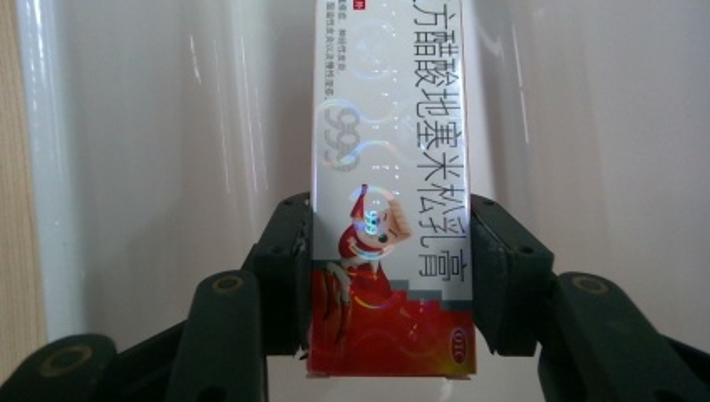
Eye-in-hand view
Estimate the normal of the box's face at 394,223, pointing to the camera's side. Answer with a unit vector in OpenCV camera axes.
(-0.03, -0.19, -0.98)
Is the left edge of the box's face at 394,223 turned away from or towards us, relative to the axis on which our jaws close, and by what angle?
2 degrees away
